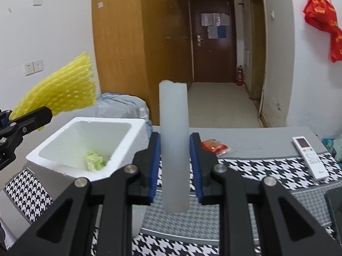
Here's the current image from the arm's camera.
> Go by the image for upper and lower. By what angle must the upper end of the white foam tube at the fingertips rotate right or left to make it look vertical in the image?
turn it 1° right
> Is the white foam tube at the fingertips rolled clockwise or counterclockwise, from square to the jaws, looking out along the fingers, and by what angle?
2° counterclockwise
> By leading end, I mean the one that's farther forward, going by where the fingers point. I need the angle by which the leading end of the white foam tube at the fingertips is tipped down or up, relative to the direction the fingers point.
59° up
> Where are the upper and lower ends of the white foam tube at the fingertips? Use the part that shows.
(172, 80) and (175, 212)
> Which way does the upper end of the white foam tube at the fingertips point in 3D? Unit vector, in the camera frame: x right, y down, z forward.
x=-0.02, y=-1.00, z=0.09
